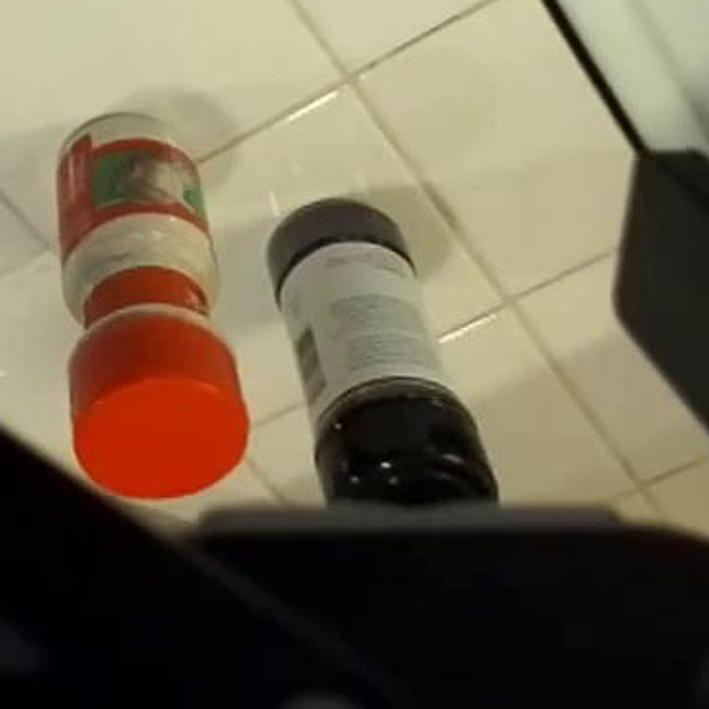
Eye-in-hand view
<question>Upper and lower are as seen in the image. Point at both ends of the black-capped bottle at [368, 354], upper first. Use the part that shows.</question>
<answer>[329, 198] and [409, 520]</answer>
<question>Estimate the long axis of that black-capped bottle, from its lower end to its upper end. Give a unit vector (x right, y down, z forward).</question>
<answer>[-0.15, -0.70, 0.70]</answer>
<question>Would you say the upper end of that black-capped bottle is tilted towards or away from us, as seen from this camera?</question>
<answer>Away</answer>
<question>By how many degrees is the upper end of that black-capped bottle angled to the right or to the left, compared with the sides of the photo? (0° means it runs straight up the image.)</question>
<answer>14° left</answer>
